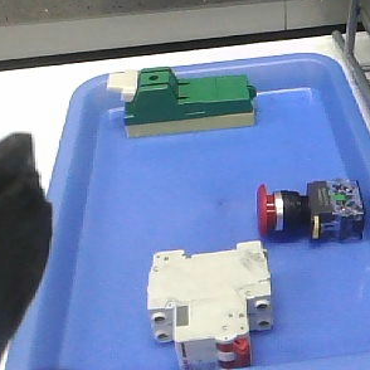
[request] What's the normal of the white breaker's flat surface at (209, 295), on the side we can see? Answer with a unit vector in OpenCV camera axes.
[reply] x=-0.11, y=-0.70, z=-0.71
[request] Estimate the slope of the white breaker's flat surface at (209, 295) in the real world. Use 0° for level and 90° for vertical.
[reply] 1°.
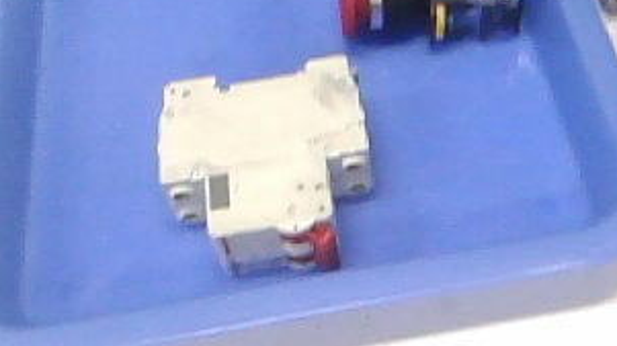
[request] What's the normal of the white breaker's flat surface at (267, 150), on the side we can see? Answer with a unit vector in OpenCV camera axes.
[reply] x=-0.09, y=-0.46, z=-0.88
